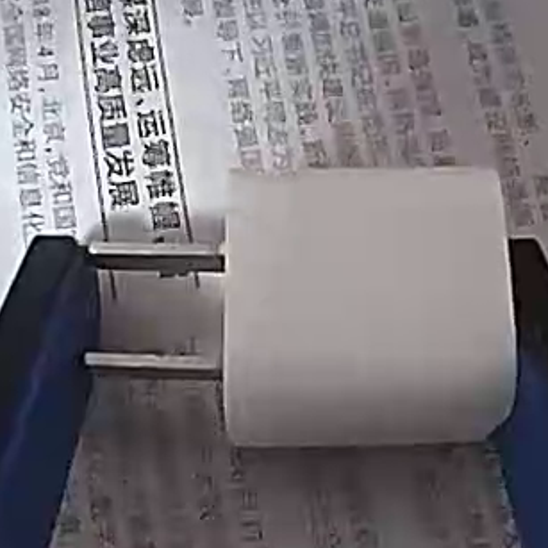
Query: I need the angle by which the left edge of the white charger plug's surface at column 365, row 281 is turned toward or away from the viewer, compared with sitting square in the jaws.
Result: 0°
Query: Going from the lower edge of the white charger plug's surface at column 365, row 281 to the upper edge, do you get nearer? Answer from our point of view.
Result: no
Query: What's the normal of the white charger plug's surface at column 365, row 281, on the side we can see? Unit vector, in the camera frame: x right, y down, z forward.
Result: [0.00, -0.21, -0.98]
